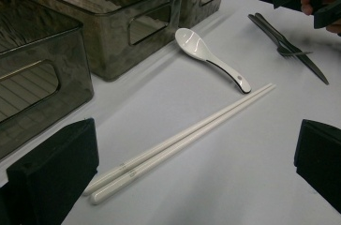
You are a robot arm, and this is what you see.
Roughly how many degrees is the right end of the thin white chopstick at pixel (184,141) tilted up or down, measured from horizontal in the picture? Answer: Up by 33°.
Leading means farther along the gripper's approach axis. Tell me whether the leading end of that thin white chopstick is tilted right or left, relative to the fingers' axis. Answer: Right.
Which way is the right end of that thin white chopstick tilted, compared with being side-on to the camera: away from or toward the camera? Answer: Away.
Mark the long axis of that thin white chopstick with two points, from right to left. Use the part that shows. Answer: (273,84) and (91,202)
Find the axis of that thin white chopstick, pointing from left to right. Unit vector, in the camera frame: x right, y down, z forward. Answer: [0.78, -0.41, 0.48]
